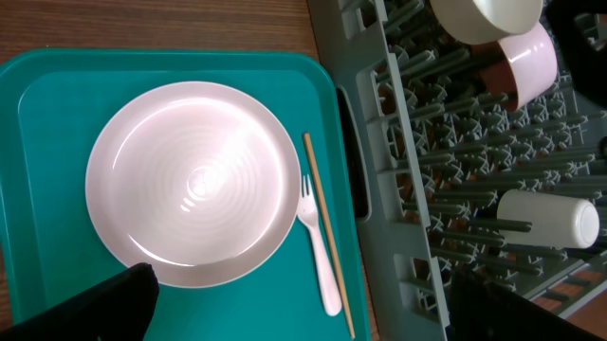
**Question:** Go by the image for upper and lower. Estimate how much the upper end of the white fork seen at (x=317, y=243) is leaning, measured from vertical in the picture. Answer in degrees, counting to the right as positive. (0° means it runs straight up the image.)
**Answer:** -15

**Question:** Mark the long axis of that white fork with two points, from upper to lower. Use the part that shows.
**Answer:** (x=300, y=177) and (x=335, y=315)

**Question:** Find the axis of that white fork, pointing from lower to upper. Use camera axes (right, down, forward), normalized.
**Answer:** (-0.25, -0.97, -0.04)

